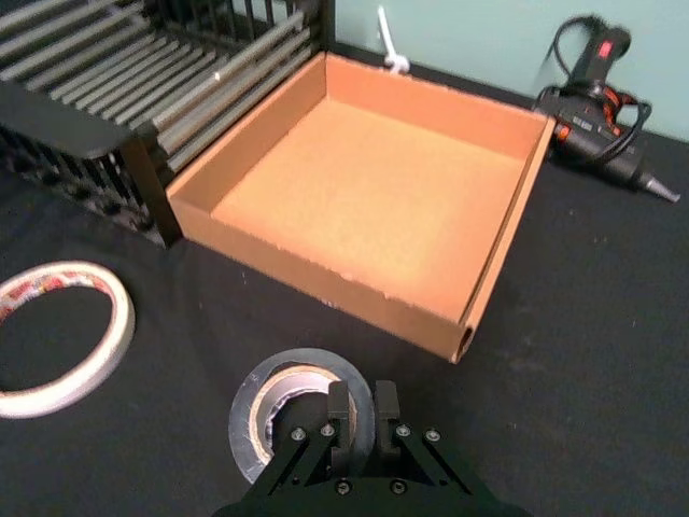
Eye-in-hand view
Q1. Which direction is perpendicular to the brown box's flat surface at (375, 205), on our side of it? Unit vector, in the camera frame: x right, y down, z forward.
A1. [0.01, -0.61, -0.79]

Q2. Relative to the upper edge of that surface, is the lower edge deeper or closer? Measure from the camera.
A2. closer

